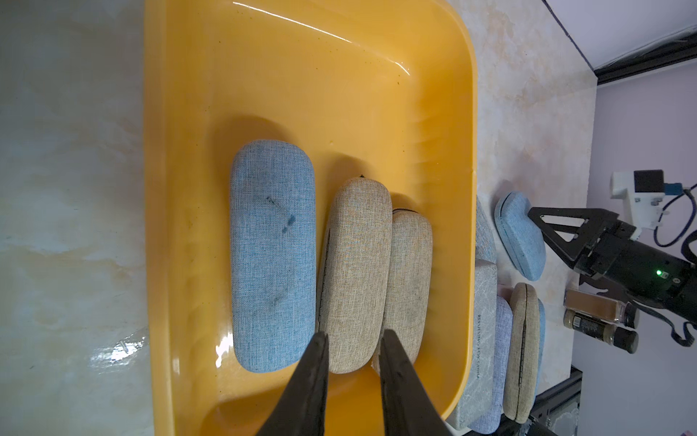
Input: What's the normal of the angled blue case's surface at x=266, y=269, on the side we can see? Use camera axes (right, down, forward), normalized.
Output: (0.36, 0.07, -0.93)
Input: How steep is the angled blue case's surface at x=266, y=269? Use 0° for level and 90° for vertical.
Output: 10 degrees.
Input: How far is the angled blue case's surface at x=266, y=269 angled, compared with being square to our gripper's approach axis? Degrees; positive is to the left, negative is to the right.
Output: -23
